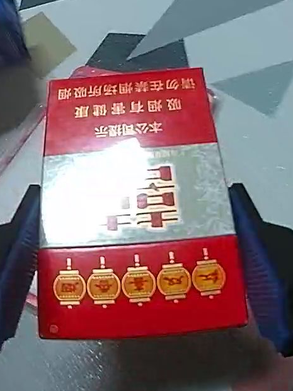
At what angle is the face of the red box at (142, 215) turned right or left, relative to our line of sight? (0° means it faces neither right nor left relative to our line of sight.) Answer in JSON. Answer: {"direction": "left", "degrees": 4}
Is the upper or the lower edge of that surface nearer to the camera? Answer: lower
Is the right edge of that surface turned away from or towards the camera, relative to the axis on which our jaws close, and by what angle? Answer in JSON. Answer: {"direction": "towards", "degrees": 5}
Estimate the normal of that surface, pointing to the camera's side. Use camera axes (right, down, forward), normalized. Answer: x=-0.06, y=-0.38, z=-0.92
